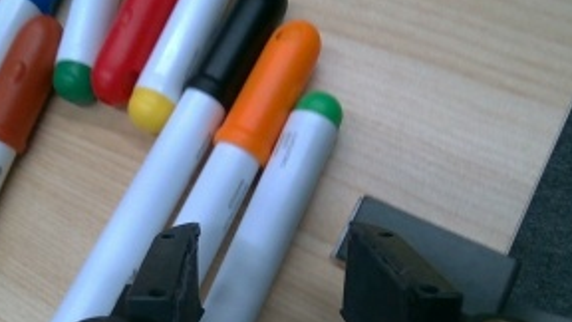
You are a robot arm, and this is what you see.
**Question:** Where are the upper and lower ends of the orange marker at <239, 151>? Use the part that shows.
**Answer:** <303, 21> and <181, 270>

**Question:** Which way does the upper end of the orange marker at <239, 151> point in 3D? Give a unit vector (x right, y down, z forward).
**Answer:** (0.40, -0.86, 0.30)

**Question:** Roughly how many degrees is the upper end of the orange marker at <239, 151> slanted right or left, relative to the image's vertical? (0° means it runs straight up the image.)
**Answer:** Right by 26 degrees

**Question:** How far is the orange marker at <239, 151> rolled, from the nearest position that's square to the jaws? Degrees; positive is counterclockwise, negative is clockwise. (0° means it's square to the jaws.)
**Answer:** -27

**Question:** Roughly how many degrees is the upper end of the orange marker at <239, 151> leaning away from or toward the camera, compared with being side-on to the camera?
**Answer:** Away by 18 degrees

